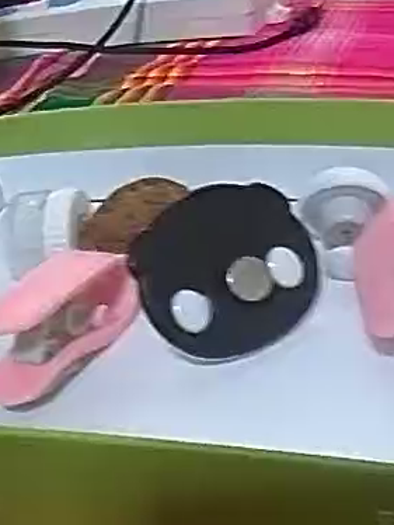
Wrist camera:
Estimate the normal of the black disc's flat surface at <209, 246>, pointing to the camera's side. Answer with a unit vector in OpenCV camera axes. x=0.31, y=-0.21, z=-0.93
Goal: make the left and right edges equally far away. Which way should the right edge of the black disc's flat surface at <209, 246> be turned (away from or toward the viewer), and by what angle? Turn it toward the viewer by 19°.
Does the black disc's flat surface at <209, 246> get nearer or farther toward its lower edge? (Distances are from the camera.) Nearer.
